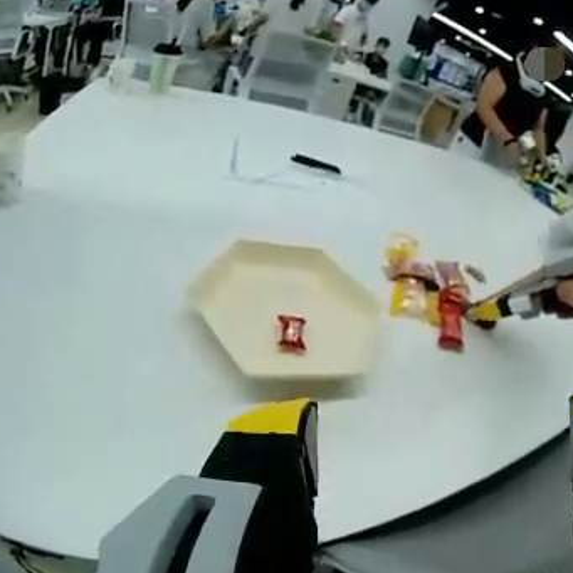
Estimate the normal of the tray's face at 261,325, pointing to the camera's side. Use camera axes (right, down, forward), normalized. (0.20, -0.74, -0.65)
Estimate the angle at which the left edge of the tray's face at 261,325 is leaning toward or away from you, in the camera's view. Toward by 10 deg.
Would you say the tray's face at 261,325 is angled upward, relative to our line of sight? Yes.
